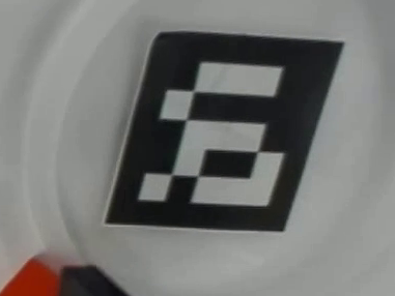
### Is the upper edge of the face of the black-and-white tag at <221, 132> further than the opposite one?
no

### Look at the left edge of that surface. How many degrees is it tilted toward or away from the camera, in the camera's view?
toward the camera by 36°

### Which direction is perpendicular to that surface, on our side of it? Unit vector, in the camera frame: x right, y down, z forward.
(0.55, 0.25, -0.79)

